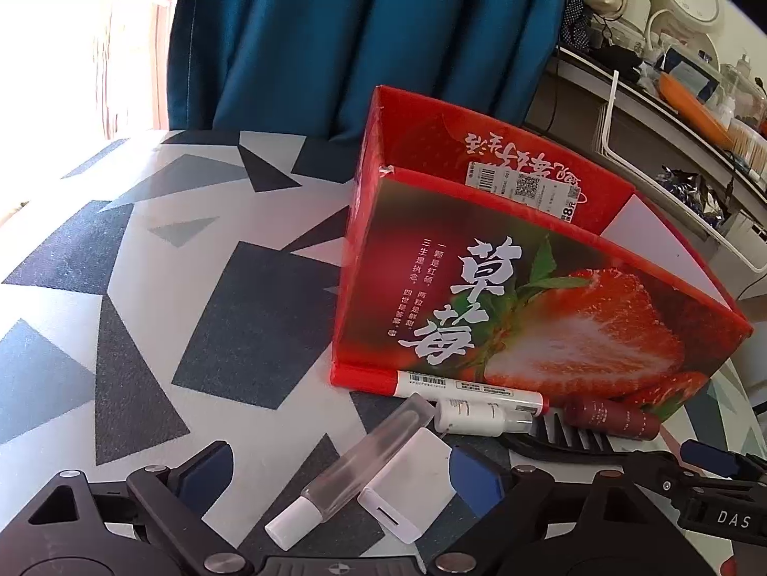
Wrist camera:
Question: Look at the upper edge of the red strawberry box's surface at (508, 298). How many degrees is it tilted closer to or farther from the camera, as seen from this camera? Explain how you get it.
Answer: Normal (right, down, forward): x=-0.01, y=0.62, z=-0.79
Result: 41 degrees closer to the camera

